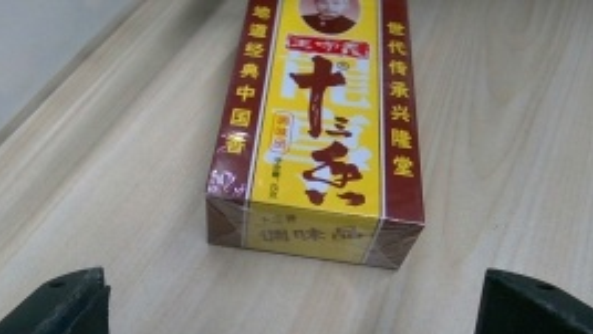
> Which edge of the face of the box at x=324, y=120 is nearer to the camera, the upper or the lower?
The lower edge.
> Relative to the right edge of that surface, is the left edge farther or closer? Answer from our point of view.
Closer.
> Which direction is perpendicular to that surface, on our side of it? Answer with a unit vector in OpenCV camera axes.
(0.13, -0.65, -0.75)
